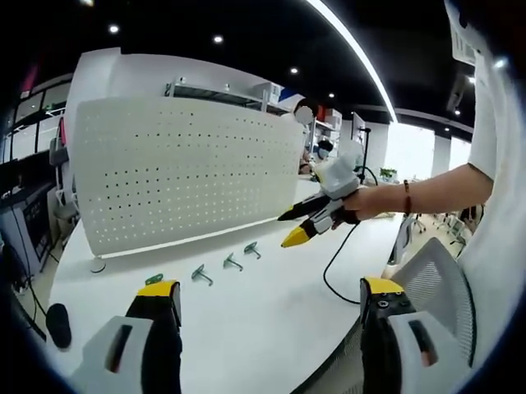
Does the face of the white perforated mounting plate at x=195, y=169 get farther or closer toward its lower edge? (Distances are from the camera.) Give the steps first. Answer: Normal (right, down, forward): (0.64, 0.27, -0.71)
Result: farther
